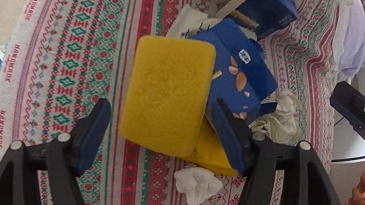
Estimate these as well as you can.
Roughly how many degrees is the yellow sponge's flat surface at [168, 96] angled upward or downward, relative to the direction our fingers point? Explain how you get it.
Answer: Normal (right, down, forward): (-0.13, 0.01, -0.99)
Fingers: (-0.12, -0.50, 0.86)
Result: Upward by 29 degrees.
